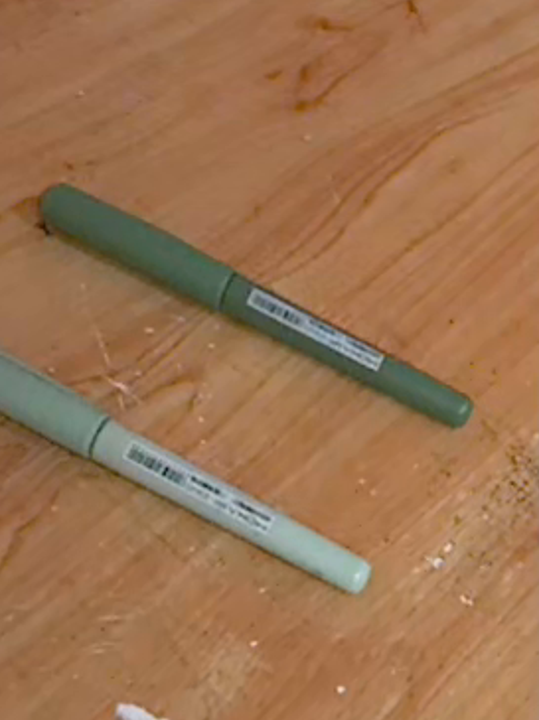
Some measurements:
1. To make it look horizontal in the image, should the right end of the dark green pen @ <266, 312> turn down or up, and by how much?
turn it 27° up
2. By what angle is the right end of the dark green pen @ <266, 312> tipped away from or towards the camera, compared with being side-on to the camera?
11° towards
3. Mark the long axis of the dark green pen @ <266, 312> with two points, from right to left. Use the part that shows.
<469, 416> and <42, 196>
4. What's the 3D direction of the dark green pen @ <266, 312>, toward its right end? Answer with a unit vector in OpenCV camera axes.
[0.89, 0.42, -0.16]
